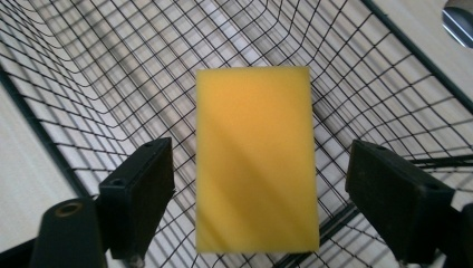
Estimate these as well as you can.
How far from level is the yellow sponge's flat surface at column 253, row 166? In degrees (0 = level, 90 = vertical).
1°
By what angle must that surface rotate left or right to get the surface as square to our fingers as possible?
Turn it right by 3°
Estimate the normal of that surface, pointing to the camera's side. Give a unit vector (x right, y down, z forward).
x=-0.03, y=-0.15, z=-0.99
